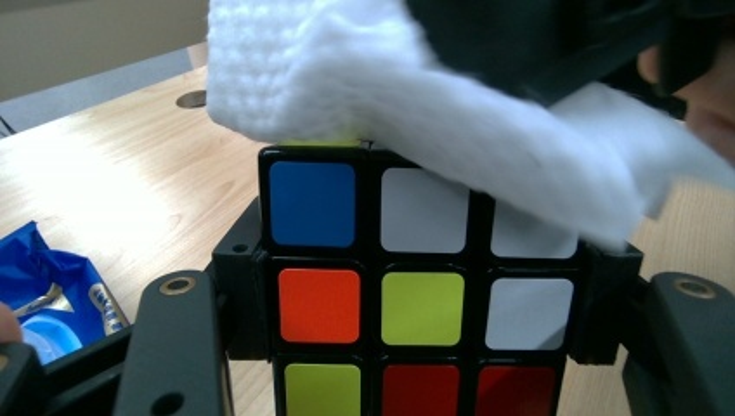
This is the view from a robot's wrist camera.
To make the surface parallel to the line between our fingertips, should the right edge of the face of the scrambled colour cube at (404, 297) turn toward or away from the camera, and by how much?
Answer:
Turn it 2 degrees away from the camera.
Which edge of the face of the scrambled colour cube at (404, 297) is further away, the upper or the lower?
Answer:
The lower edge.
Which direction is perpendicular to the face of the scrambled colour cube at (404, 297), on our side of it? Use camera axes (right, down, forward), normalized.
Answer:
x=-0.04, y=0.15, z=-0.99
